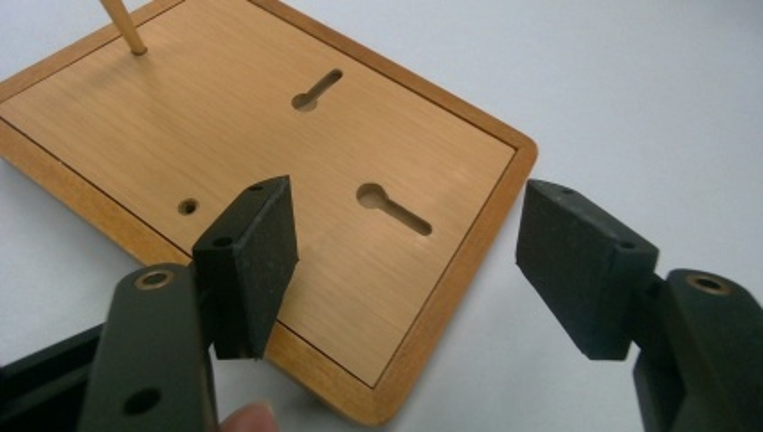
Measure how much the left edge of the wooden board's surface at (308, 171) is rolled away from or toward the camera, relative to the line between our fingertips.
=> 7 deg toward
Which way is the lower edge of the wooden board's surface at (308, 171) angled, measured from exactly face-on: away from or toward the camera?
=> toward
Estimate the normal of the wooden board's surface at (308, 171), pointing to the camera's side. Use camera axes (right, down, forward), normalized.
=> x=0.13, y=-0.47, z=-0.87
